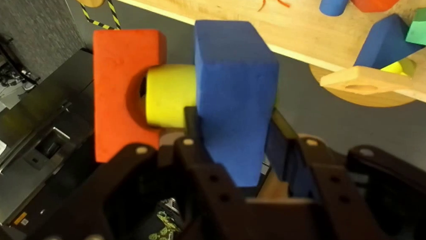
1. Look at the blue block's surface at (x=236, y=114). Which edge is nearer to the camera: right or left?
left
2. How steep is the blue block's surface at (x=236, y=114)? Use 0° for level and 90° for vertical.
47 deg
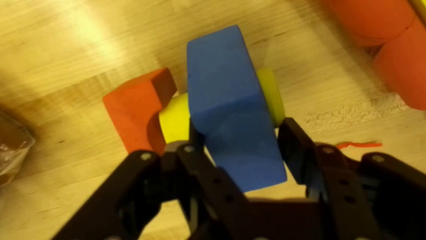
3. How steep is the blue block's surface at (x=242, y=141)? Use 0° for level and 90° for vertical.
2 deg
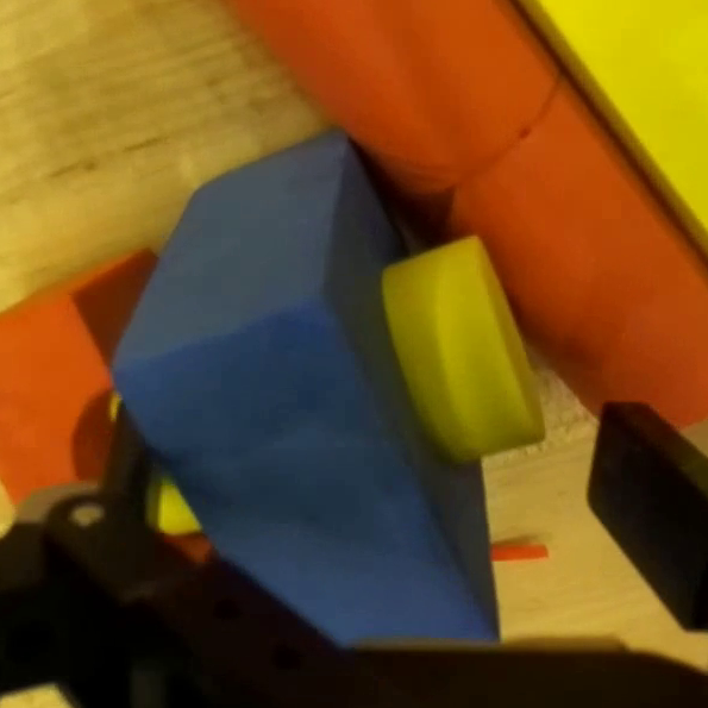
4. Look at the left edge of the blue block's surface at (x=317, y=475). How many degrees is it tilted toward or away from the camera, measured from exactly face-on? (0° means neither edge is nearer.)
6 deg away
